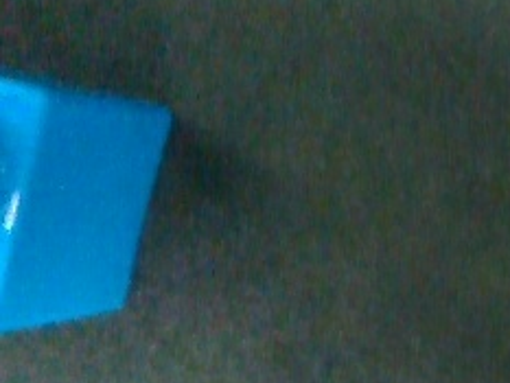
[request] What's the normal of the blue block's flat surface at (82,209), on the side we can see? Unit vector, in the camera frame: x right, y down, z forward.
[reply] (0.92, 0.22, -0.33)
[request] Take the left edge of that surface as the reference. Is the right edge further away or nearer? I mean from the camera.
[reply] further away
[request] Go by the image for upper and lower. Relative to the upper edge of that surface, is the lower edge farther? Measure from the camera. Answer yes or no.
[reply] yes
